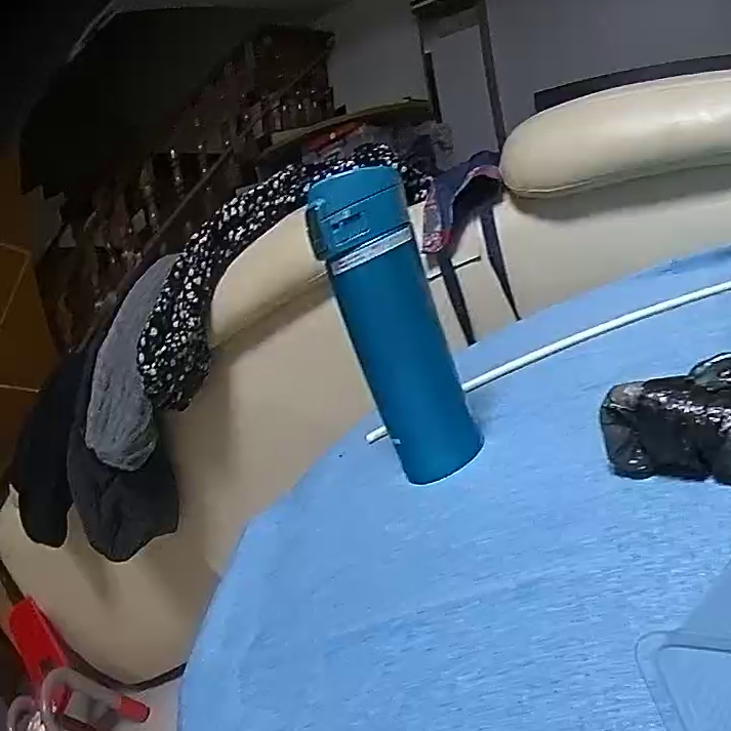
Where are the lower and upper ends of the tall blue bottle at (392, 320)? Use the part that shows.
(450, 474) and (350, 165)

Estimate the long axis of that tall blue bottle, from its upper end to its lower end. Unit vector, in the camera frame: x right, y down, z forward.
(0.41, 0.89, 0.22)

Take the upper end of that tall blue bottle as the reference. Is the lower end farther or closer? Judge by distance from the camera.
Farther.

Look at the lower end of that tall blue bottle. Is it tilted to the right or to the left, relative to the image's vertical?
Right.

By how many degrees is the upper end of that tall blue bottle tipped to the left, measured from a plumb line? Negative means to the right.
-1

